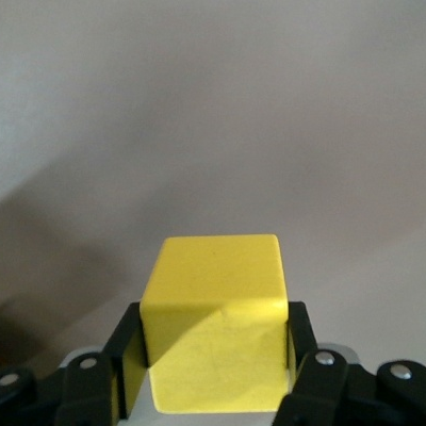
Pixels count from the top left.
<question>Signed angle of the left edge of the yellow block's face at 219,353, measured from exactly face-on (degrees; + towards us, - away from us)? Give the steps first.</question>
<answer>Normal (right, down, forward): x=-0.10, y=0.38, z=-0.92
Result: -6</answer>
